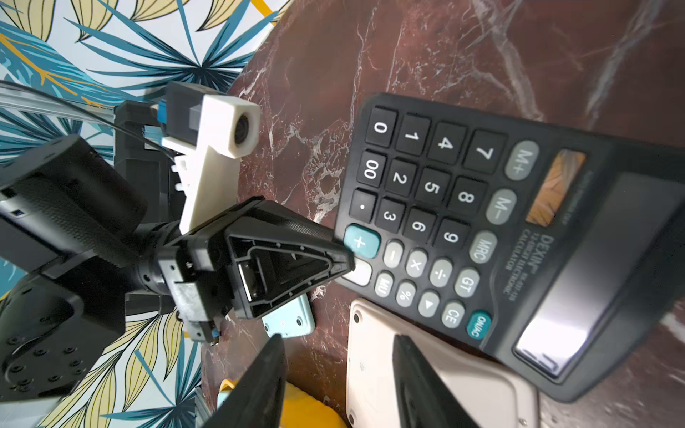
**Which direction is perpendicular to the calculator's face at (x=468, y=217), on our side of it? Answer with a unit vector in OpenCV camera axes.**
x=-0.38, y=0.29, z=-0.88

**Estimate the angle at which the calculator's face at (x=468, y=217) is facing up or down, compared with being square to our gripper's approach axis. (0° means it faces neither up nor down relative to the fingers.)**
9 degrees up

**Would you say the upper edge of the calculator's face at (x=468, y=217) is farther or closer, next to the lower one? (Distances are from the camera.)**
closer

